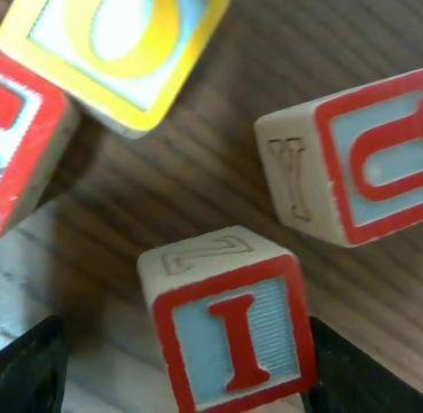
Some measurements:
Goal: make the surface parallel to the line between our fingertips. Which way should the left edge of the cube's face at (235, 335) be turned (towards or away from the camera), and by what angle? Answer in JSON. {"turn": "away", "degrees": 6}
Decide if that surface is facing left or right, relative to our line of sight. right
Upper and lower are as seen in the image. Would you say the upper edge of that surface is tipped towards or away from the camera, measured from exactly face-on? towards
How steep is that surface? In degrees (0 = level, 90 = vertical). 5 degrees
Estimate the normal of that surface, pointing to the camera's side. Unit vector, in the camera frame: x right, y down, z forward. x=0.20, y=0.07, z=-0.98
